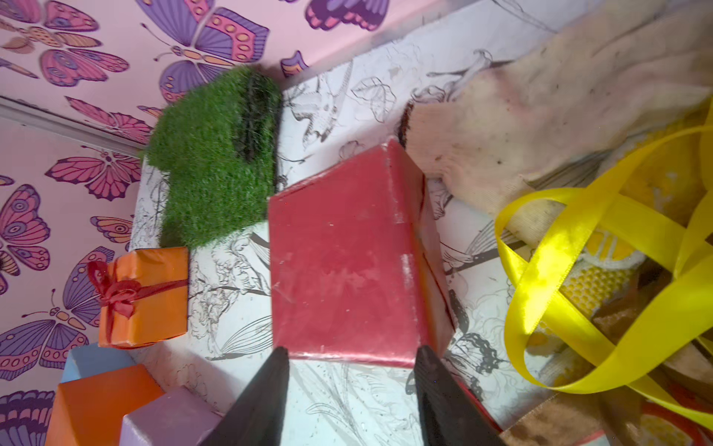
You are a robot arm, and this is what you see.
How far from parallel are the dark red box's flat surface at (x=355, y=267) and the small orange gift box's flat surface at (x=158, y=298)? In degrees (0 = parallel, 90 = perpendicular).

88 degrees

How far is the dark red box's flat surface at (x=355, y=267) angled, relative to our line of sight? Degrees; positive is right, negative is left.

-32

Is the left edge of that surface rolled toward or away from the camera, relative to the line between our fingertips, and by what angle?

away from the camera by 33 degrees

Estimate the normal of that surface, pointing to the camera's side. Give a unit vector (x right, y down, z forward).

(-0.53, -0.14, -0.84)

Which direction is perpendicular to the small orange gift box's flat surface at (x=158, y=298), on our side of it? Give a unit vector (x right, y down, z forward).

(0.86, -0.21, -0.46)

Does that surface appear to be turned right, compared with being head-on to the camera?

yes

